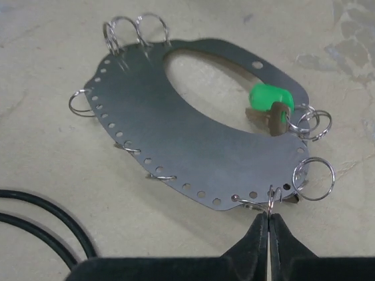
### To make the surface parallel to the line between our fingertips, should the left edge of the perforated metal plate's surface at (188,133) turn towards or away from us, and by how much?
turn it away from us by 5°

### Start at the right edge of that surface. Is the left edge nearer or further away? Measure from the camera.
further away

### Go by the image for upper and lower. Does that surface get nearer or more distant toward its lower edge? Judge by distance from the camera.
nearer

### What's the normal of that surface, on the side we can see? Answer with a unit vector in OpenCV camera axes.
(-0.17, -0.52, -0.84)

